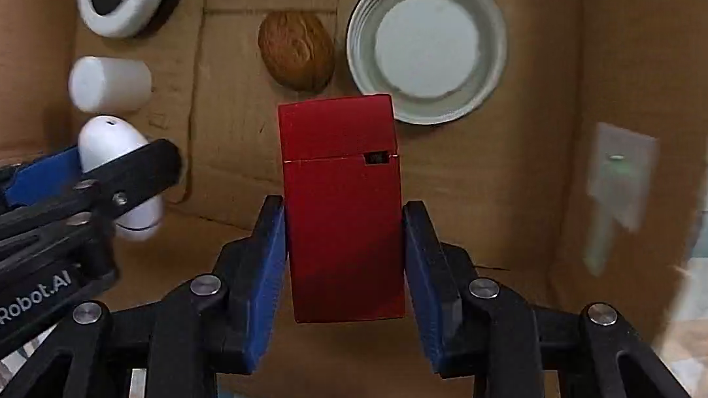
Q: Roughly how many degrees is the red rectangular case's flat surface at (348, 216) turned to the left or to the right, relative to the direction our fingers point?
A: to the left by 3 deg
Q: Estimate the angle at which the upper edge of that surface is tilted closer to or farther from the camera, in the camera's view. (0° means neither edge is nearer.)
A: closer to the camera by 12 deg
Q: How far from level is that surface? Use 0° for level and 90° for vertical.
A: 15 deg
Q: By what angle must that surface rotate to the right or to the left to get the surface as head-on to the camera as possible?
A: turn it to the right by 2 deg
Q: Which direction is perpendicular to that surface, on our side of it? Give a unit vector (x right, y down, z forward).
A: x=-0.02, y=0.17, z=-0.99
